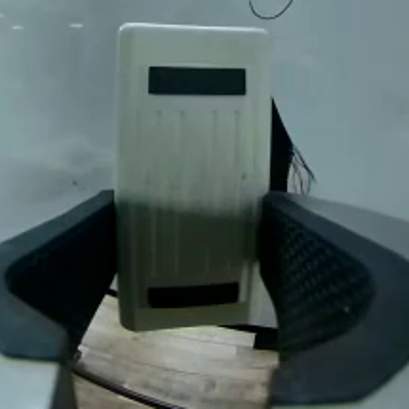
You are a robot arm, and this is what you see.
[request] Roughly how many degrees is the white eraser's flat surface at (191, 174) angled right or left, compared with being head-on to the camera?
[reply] right by 3°
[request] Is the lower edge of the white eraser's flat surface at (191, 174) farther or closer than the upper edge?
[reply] farther
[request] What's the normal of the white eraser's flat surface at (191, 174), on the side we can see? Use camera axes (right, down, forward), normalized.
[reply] x=0.09, y=0.37, z=-0.92
